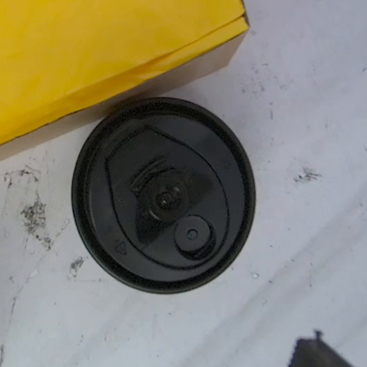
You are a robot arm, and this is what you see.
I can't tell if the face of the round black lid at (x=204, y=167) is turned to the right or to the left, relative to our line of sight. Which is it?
right
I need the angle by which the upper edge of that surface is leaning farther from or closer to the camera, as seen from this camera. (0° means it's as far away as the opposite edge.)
3° closer
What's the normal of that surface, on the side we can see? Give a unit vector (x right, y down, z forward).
[0.12, 0.08, -0.99]
